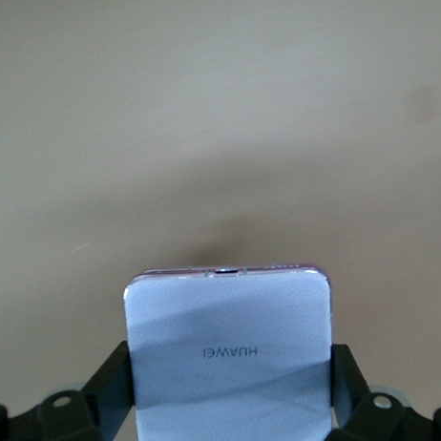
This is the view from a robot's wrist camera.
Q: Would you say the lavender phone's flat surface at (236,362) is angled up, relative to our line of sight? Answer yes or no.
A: no
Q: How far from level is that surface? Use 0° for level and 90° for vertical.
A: 8 degrees
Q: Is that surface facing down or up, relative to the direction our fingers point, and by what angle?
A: 1 degree down
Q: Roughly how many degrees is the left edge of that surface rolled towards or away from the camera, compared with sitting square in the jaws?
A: 3 degrees towards
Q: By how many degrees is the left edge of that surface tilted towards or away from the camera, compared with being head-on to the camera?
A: 0 degrees
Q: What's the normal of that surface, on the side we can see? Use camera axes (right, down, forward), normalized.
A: x=-0.05, y=0.11, z=-0.99
